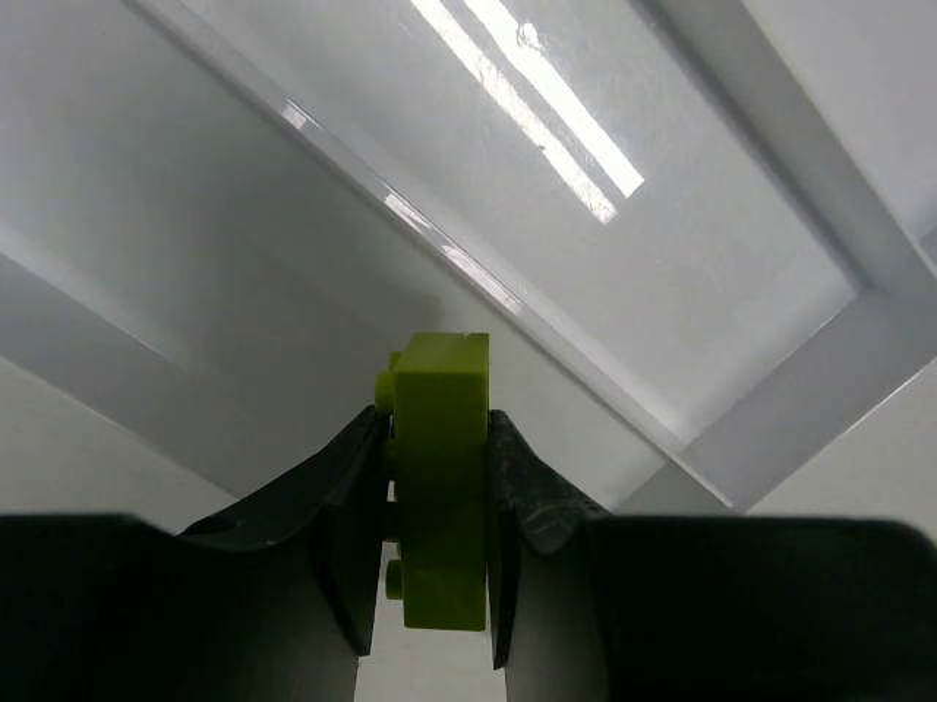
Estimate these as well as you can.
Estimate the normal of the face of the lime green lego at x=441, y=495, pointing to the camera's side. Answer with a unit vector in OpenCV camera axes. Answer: (-0.05, 0.25, -0.97)
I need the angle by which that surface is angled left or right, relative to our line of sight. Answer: 6 degrees left.
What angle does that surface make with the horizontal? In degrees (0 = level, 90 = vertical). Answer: 14 degrees.
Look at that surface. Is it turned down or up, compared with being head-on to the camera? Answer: Down.
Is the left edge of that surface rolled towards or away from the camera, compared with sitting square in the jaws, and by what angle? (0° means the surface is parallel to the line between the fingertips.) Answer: 3 degrees away.
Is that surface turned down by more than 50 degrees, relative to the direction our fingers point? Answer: No.
